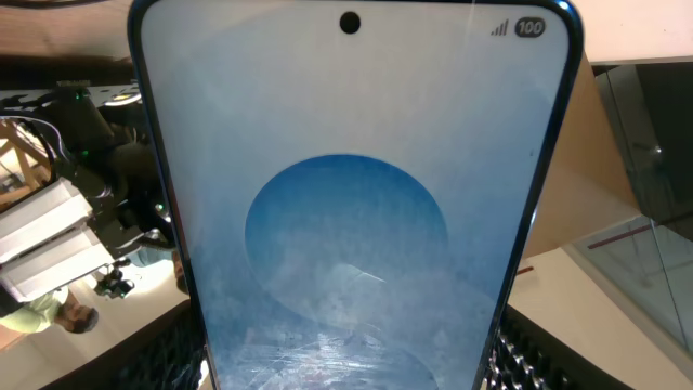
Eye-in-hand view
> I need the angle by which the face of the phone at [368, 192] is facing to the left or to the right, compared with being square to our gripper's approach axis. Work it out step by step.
Normal (right, down, forward): (-0.04, 0.41, -0.91)
Fingers: (0.01, -0.44, 0.90)
Result: left by 2°
